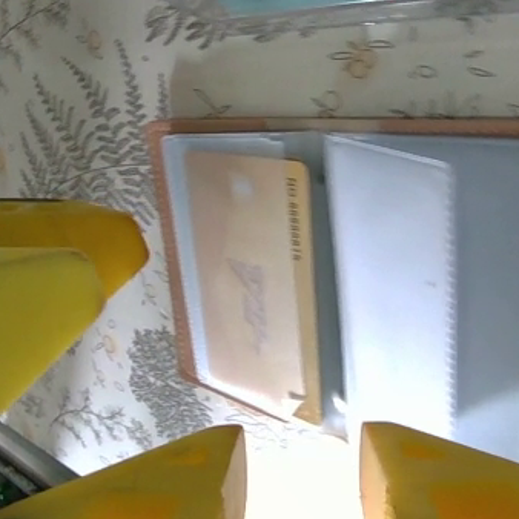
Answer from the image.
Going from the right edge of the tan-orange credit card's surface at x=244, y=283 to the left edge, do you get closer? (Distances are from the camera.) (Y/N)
N
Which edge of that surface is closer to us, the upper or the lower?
upper
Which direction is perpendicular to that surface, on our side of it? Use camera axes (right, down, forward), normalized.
[-0.70, 0.29, -0.65]
